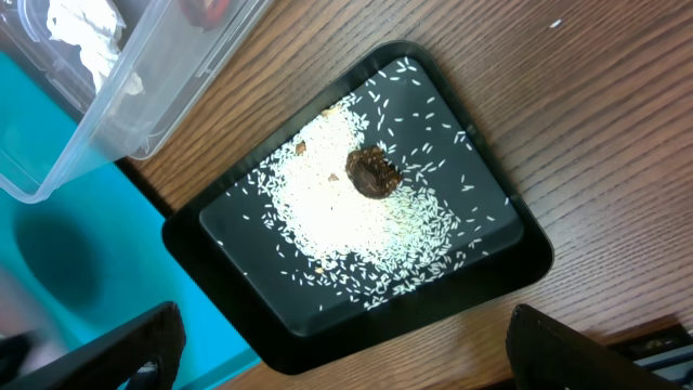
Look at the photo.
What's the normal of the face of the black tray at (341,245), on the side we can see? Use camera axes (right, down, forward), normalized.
x=-0.24, y=0.37, z=-0.90
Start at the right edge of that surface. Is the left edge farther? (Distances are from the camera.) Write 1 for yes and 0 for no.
1
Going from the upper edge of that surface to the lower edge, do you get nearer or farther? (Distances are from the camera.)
Farther
